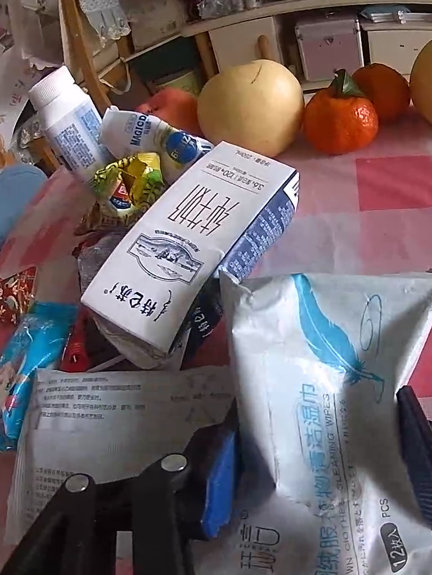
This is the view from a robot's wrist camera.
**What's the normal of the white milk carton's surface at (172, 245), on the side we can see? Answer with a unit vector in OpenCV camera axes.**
[-0.04, -0.50, -0.87]

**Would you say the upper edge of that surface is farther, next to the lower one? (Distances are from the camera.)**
Yes.

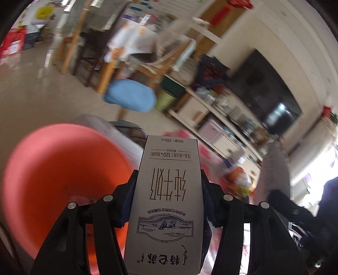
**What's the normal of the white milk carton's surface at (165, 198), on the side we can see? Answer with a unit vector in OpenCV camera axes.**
[0.06, -0.68, -0.74]

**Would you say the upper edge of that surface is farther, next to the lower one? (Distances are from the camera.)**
Yes.

